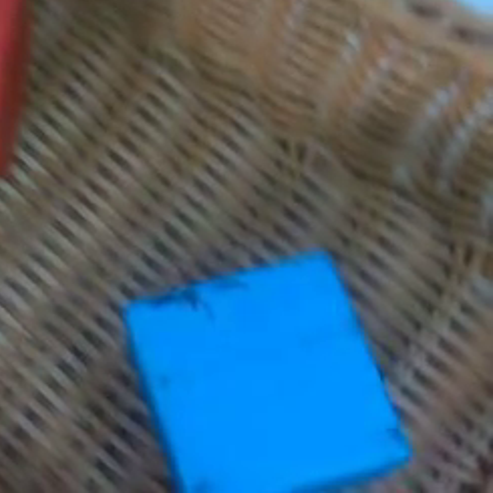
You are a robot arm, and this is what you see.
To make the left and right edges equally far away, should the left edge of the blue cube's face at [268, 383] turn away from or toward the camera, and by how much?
Turn it away from the camera by 5°
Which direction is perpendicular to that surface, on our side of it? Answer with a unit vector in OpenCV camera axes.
[0.07, -0.23, -0.97]
